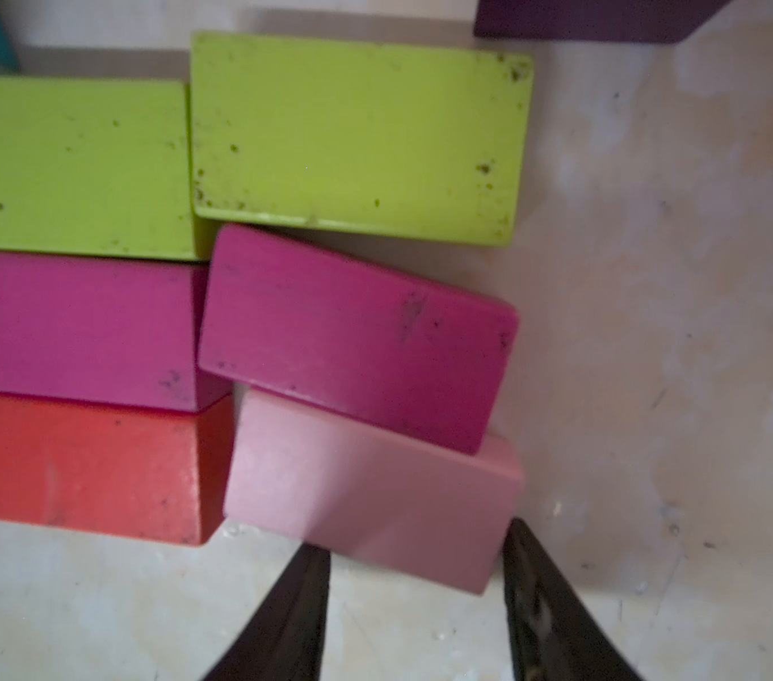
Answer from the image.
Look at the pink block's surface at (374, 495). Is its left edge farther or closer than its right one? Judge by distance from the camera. Farther.
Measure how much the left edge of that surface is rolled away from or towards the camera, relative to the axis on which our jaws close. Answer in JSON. {"direction": "away", "degrees": 3}
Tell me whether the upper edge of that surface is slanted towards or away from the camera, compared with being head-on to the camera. Towards.
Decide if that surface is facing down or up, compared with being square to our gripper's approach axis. Up.
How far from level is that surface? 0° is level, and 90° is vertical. 1°.
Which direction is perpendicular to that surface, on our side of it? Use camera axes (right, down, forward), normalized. [-0.11, 0.23, -0.97]
